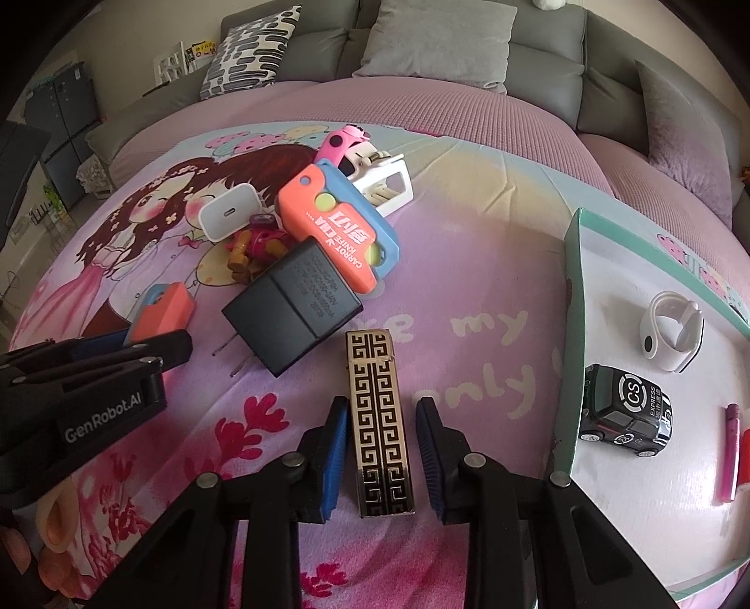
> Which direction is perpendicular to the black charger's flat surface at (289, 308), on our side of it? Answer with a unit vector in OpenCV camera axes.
x=0.40, y=0.05, z=-0.92
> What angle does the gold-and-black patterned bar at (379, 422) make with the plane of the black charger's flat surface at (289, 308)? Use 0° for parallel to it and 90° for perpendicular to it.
37 deg.
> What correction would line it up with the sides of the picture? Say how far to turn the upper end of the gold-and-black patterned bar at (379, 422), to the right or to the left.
Turn it to the right by 6 deg.
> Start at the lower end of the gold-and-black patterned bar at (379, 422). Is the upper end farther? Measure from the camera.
Yes.
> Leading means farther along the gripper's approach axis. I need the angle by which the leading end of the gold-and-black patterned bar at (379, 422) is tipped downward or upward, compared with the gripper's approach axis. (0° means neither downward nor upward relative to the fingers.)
Upward by 45 deg.
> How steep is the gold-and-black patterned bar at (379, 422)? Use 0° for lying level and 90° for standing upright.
1 deg.
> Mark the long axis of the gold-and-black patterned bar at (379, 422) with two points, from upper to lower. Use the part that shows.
(369, 329) and (389, 514)
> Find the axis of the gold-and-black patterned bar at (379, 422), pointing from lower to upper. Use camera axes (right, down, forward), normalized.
x=-0.09, y=-0.81, z=0.58
